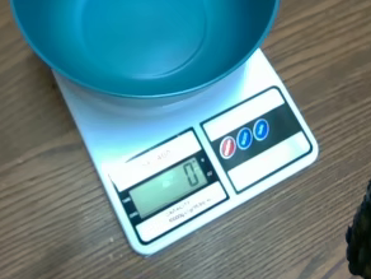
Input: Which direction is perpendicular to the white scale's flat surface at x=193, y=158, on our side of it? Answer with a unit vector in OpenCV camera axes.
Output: x=0.13, y=-0.15, z=-0.98
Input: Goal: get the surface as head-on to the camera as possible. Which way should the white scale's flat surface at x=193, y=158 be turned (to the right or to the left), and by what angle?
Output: turn it 9 degrees left
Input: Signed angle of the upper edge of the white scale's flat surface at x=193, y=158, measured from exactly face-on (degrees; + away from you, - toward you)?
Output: 6
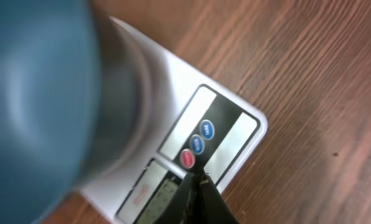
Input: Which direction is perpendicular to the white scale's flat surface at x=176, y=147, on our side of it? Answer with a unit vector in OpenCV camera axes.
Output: x=-0.26, y=0.04, z=-0.97
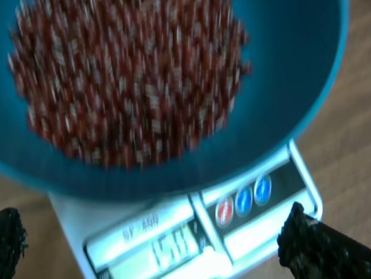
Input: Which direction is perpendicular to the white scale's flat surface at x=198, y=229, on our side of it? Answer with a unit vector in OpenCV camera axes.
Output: x=0.23, y=-0.07, z=-0.97
